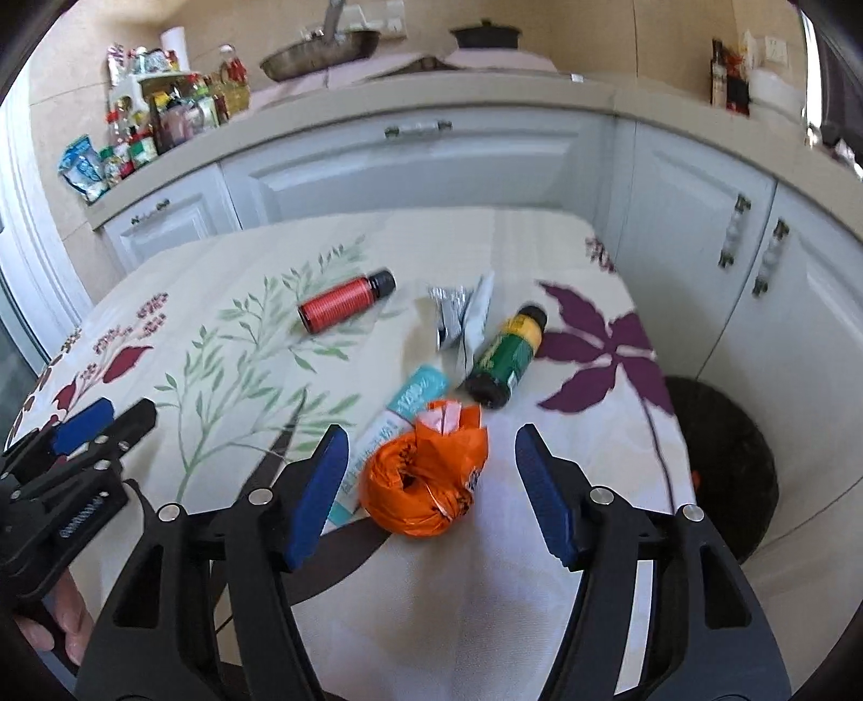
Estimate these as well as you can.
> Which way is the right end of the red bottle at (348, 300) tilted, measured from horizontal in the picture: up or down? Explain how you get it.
Ends: right (394, 278); left (302, 323)
Result: Up
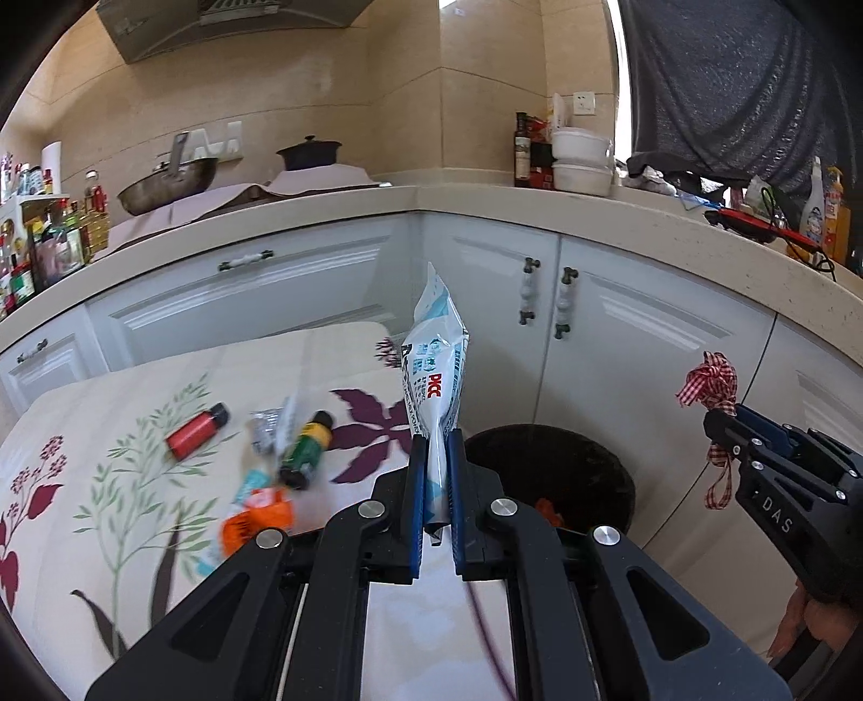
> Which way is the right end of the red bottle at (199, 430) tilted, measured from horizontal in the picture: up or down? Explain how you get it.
Ends: right (227, 409); left (171, 452)
Result: Up
